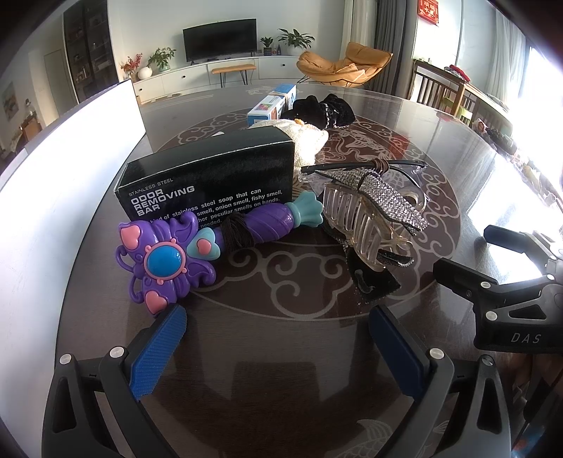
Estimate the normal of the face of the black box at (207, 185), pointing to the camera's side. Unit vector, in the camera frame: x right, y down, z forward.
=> x=0.40, y=0.61, z=-0.69
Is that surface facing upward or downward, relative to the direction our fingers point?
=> down
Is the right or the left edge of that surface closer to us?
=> left
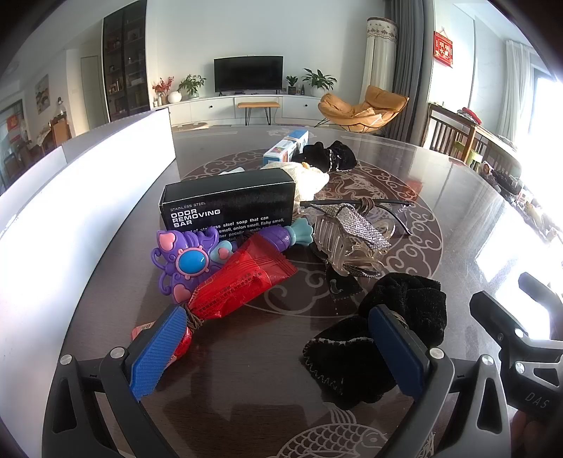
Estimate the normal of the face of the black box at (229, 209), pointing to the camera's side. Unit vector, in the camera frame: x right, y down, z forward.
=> x=0.34, y=0.44, z=-0.83
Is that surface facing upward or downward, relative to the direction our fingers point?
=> down
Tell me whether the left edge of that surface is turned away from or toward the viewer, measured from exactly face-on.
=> toward
